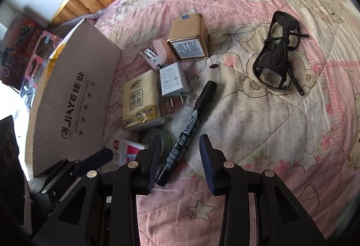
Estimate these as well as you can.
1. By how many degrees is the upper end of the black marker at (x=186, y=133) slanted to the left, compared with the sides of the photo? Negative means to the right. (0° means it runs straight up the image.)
-28
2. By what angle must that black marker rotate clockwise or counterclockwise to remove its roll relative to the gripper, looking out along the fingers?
Turn it CCW by 31°
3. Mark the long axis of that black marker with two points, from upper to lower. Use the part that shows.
(x=213, y=81) and (x=157, y=184)
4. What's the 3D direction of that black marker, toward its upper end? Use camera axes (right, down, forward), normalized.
(0.47, -0.88, 0.03)
